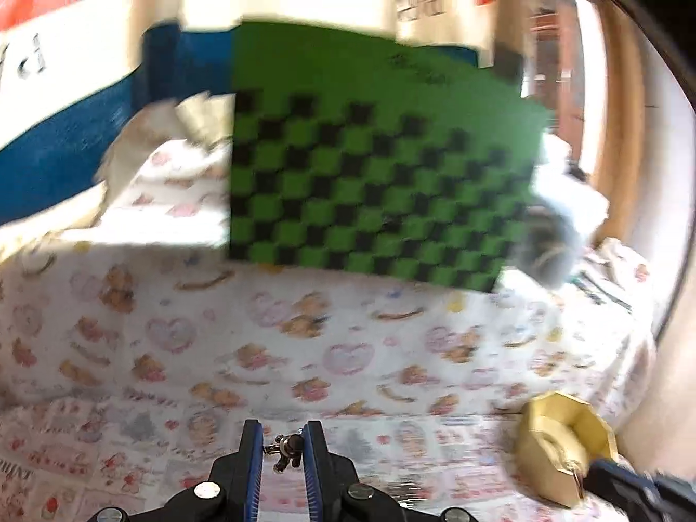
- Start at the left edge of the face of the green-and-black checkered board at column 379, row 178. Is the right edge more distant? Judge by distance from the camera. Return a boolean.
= true
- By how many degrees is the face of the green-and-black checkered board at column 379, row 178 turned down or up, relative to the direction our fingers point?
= 26 degrees down
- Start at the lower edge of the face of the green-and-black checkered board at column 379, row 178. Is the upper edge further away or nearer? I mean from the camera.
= nearer
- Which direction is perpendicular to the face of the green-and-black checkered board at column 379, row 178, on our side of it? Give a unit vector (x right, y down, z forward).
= x=0.17, y=0.43, z=-0.89
